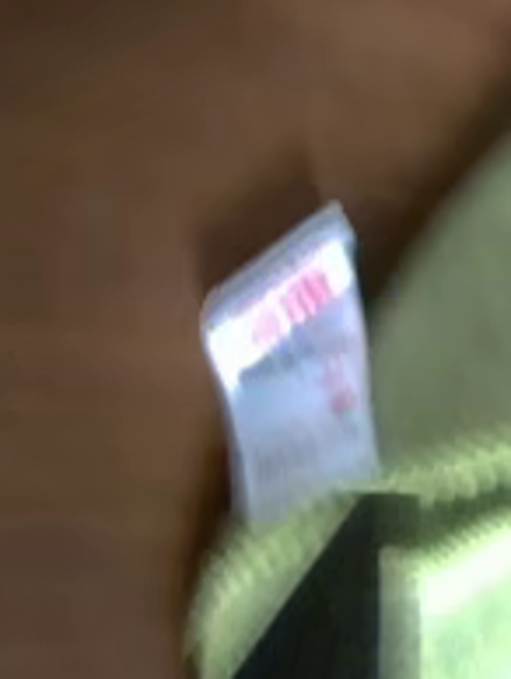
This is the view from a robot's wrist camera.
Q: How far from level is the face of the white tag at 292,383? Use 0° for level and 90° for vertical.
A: 10°
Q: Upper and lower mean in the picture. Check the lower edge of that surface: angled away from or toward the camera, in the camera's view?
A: away from the camera
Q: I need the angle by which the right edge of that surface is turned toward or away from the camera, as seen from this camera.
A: away from the camera by 26°
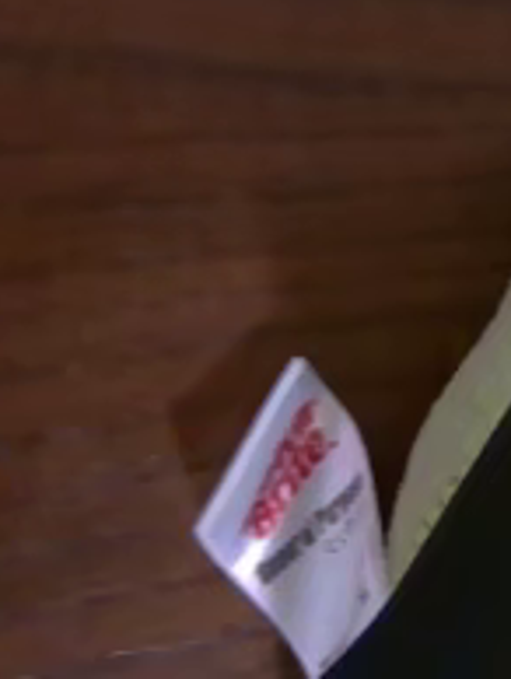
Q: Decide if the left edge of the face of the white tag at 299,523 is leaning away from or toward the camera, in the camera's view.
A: toward the camera
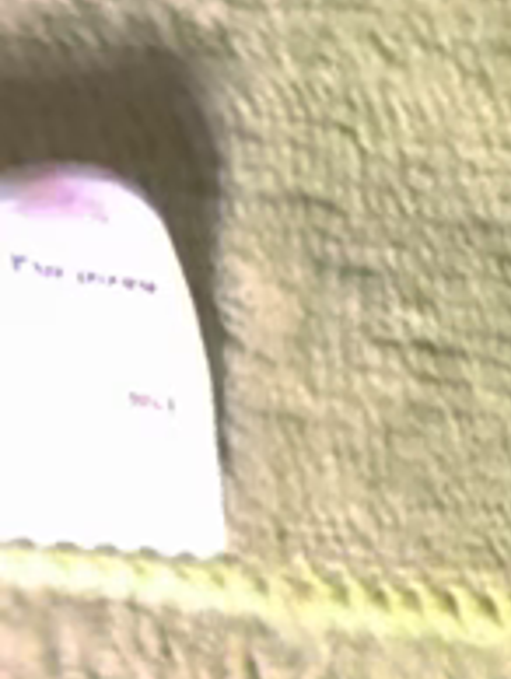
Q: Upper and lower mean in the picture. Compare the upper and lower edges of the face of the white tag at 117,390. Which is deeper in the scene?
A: the lower edge
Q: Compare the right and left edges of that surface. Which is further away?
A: the left edge
